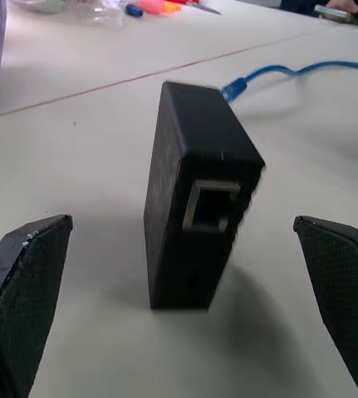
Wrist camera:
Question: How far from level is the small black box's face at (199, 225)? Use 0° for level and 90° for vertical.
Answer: 85°

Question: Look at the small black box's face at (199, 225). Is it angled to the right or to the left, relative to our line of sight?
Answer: Right

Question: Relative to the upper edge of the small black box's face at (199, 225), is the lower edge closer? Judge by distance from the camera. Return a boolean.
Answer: False

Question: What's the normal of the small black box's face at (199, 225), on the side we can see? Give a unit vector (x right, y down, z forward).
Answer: (0.09, 0.57, -0.82)

